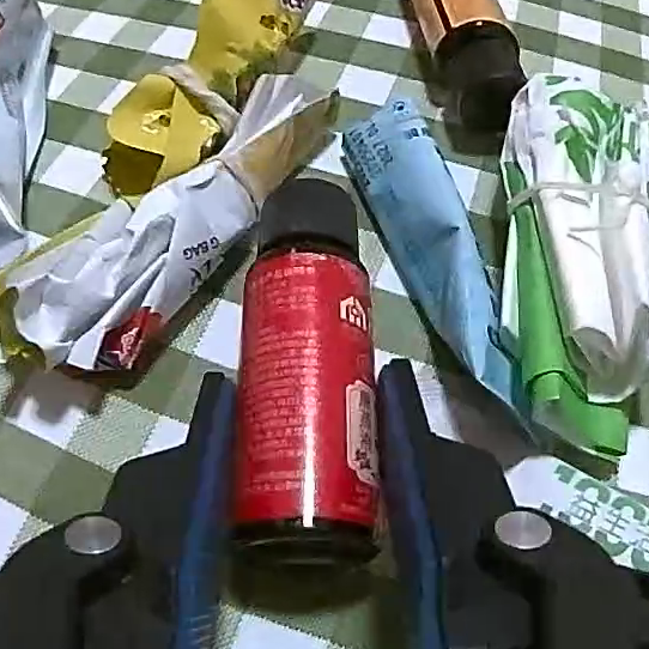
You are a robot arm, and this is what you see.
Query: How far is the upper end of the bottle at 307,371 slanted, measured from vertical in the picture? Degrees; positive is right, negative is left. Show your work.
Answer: Ends: upper 308,177; lower 306,563
Result: 0
